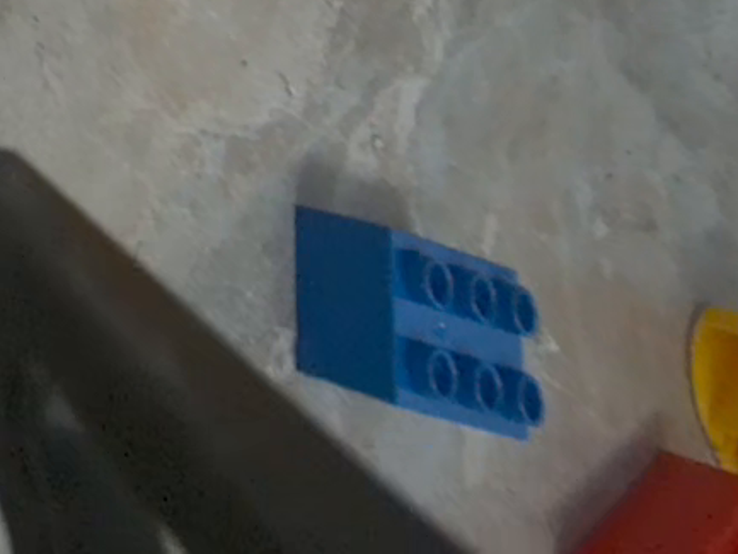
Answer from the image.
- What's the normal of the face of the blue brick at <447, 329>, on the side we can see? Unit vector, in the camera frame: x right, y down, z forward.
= x=0.85, y=0.13, z=-0.52
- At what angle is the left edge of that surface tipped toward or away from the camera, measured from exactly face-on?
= 61 deg toward the camera.
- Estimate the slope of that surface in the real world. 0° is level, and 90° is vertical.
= 3 deg.
